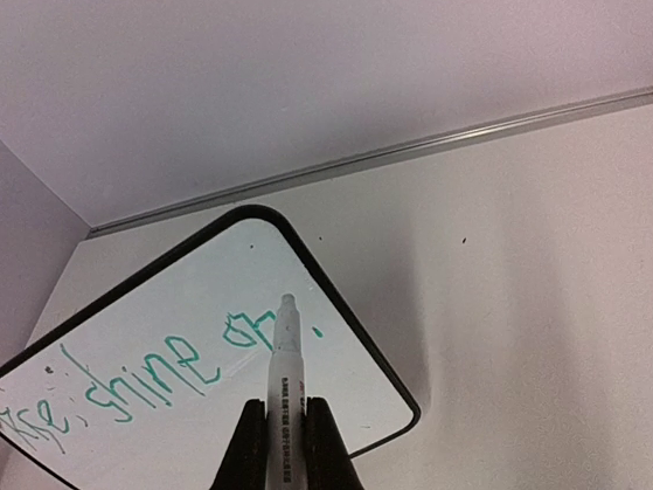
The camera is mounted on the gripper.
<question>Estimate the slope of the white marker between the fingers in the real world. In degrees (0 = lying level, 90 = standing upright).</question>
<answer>21°.</answer>
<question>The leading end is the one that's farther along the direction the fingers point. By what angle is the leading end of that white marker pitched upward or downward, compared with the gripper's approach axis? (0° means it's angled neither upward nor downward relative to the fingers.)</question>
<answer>Down by 7°.</answer>
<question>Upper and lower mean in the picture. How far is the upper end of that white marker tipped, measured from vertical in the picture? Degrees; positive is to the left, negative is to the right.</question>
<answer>-1</answer>
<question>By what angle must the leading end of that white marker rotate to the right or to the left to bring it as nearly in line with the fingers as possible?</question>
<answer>Turn it left by 1°.</answer>
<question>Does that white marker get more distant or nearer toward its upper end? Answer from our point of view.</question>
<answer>More distant.</answer>
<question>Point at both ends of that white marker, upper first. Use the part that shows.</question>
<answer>(288, 294) and (285, 489)</answer>
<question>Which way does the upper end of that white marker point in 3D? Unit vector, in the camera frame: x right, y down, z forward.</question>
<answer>[-0.08, -0.41, 0.91]</answer>
